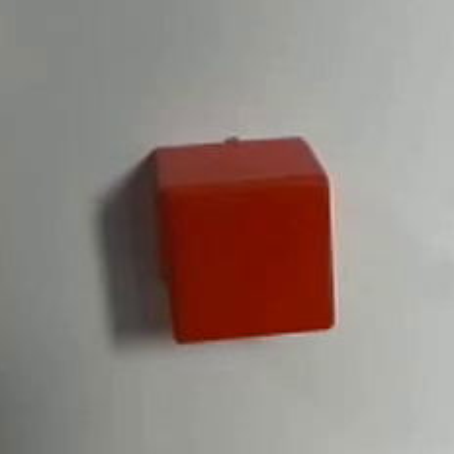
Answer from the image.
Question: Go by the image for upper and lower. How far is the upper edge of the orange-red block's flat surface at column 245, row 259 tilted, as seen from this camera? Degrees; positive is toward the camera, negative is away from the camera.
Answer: 20

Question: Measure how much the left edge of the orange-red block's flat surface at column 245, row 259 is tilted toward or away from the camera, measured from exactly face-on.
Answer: toward the camera by 6 degrees

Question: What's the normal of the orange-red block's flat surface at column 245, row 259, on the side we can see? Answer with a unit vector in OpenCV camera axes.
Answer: [0.09, 0.32, -0.94]

